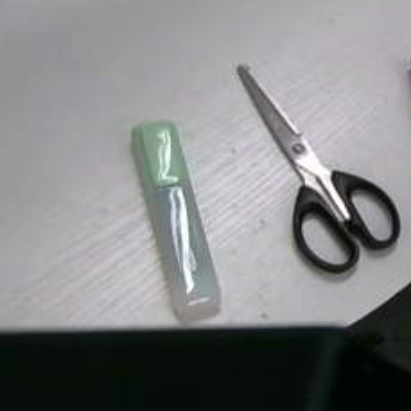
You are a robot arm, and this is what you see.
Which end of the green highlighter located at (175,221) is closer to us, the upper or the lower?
The lower end

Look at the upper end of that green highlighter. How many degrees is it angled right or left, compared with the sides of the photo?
15° left

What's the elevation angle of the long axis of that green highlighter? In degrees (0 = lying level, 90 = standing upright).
6°

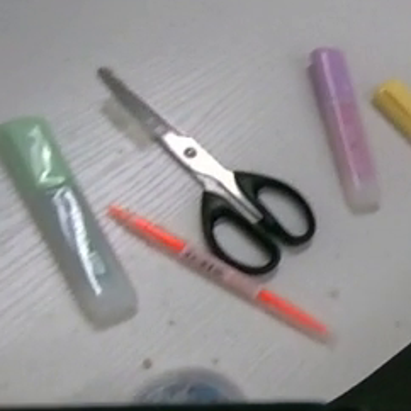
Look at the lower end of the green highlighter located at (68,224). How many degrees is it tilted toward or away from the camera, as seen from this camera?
18° toward the camera

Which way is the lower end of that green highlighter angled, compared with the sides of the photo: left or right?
Right

